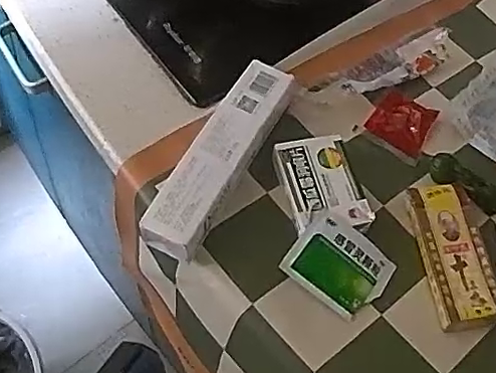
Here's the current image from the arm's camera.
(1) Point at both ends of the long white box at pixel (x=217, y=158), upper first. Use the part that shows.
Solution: (x=280, y=67) and (x=158, y=252)
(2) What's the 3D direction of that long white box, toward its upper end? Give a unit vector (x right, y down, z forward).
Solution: (0.45, -0.74, 0.50)
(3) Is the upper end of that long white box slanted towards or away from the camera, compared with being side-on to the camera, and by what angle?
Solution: away by 32 degrees
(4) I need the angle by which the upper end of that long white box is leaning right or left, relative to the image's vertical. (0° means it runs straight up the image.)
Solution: right by 33 degrees
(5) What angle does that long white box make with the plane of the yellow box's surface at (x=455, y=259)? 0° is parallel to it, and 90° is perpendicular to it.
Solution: 1 degree
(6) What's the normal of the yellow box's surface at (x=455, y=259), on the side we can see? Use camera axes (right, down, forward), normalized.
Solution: (0.03, -0.53, -0.85)
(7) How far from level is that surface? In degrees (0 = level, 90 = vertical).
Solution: 1 degree
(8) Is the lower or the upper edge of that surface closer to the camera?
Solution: lower
